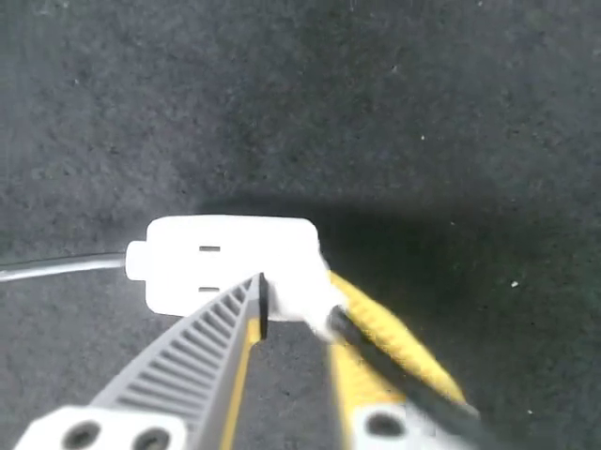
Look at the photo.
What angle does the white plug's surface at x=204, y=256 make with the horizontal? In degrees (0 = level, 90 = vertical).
5 degrees
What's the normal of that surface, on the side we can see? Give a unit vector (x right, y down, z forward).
(-0.07, 0.06, -1.00)
